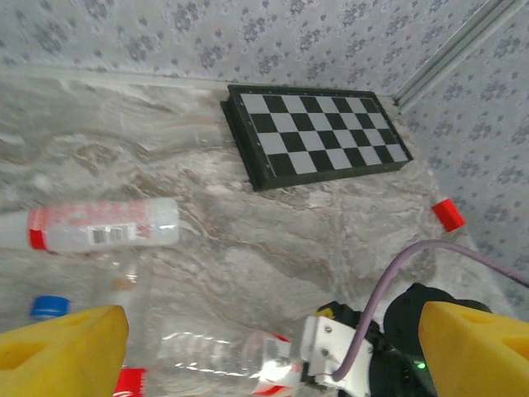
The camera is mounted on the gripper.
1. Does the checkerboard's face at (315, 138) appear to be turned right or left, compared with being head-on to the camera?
Right
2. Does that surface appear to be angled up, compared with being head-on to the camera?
Yes
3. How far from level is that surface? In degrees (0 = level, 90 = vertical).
0 degrees
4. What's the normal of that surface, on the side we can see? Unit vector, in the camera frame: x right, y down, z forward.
[0.40, -0.46, -0.79]
